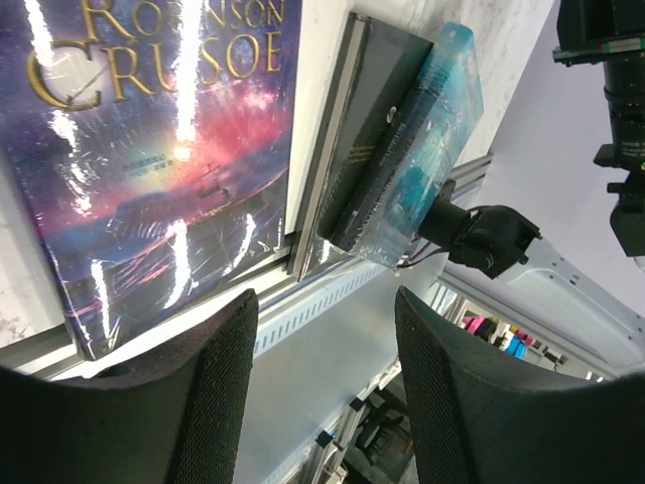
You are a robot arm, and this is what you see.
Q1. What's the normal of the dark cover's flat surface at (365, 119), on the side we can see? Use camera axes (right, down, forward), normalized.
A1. x=0.74, y=0.45, z=-0.49

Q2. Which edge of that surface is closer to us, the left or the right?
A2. left

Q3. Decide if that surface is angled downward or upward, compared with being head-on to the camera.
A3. down

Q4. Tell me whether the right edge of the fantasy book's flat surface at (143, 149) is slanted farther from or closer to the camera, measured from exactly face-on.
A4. farther

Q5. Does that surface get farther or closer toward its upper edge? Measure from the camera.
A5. closer

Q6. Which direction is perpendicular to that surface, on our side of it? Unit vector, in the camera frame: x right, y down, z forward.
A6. x=0.76, y=0.47, z=-0.45

